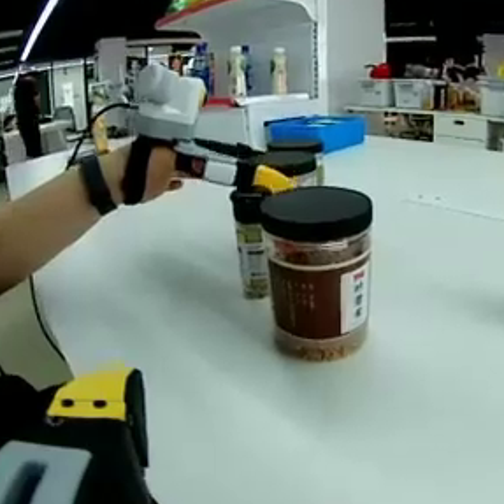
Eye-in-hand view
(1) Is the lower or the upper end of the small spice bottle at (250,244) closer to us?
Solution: upper
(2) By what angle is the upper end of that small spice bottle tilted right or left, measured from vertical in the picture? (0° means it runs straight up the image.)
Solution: left by 7 degrees
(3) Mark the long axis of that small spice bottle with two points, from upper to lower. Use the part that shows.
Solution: (244,189) and (258,298)
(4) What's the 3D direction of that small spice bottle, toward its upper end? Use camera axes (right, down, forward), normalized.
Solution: (-0.11, -0.89, -0.44)
